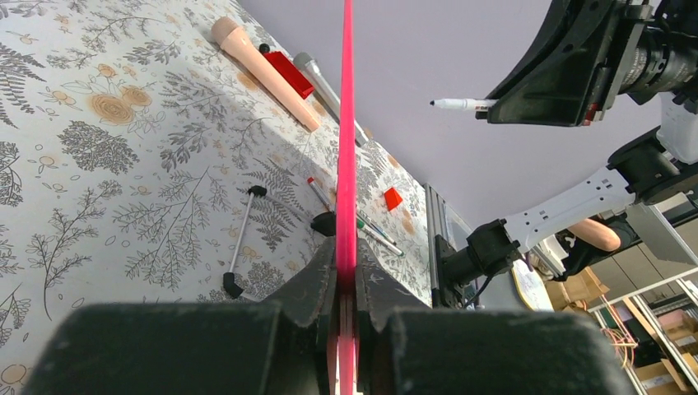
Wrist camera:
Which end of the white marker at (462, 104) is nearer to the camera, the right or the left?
Left
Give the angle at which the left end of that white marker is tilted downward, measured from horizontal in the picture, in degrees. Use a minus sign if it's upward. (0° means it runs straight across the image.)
-3
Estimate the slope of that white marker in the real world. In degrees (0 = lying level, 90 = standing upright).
37 deg
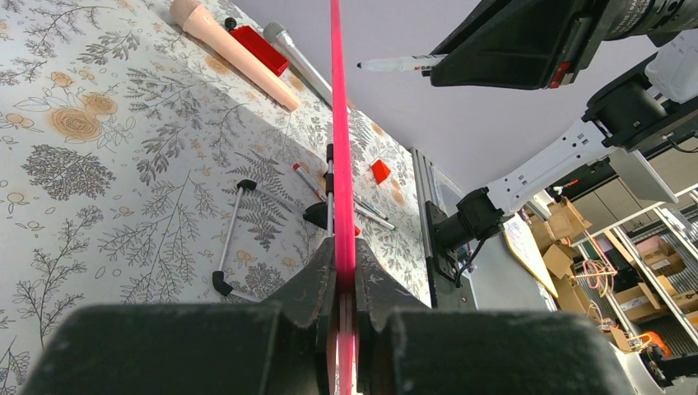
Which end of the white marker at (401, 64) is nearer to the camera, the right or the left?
Left
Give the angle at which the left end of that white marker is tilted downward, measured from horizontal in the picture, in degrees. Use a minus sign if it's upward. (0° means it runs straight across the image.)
3
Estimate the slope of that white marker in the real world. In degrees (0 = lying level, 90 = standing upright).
40 deg
